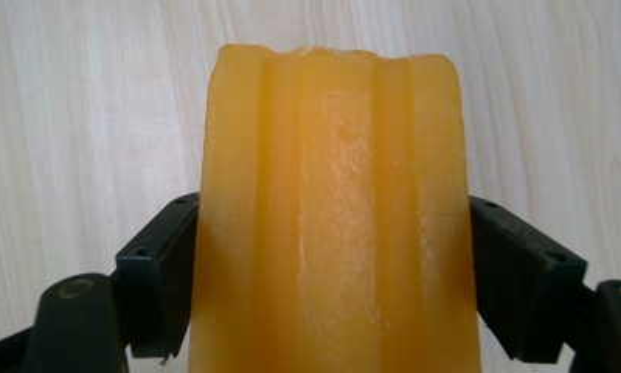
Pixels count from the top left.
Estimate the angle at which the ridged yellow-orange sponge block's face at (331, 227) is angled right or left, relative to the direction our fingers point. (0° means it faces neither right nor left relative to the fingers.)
Left by 1°
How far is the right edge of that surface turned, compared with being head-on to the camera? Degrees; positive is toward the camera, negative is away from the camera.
-6
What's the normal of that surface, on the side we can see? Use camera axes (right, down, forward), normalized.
(0.04, -0.13, -0.99)
